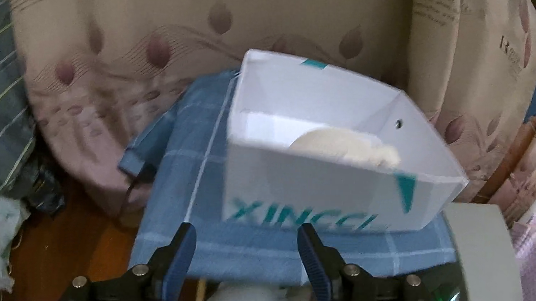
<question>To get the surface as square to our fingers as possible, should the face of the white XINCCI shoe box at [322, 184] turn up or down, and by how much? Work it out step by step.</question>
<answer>Normal (right, down, forward): (-0.03, 0.68, -0.73)
Fingers: (-0.11, -0.19, 0.98)
Result: turn it up by 32 degrees</answer>
